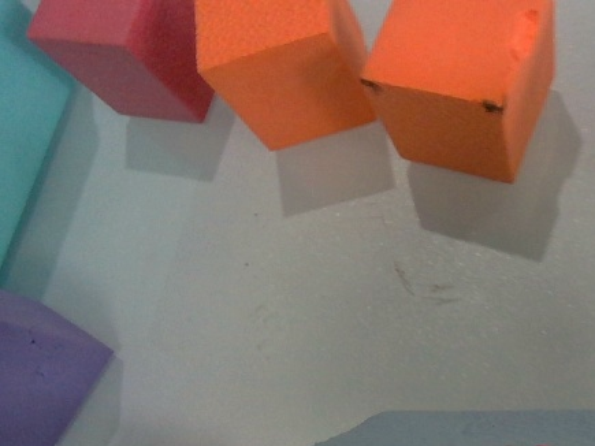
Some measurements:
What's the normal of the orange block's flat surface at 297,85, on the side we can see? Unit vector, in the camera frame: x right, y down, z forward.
x=0.08, y=0.87, z=-0.48
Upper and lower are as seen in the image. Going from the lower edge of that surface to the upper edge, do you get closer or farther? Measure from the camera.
closer
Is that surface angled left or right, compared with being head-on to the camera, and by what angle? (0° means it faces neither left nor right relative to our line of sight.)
5° right
